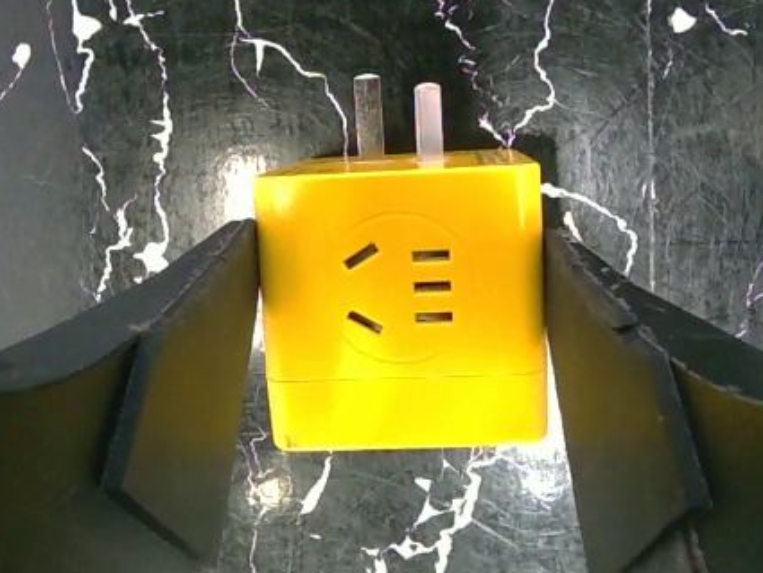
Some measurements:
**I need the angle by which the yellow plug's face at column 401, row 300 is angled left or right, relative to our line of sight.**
Left by 5°

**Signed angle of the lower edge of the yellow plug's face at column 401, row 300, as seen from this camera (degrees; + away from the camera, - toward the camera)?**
16

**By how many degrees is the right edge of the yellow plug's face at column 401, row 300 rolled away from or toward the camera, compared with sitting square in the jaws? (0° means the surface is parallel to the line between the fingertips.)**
Toward the camera by 4°

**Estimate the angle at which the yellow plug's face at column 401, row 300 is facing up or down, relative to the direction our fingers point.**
Up by 45°

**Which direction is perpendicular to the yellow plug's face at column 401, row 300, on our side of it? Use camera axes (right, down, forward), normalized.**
(-0.11, 0.26, -0.96)

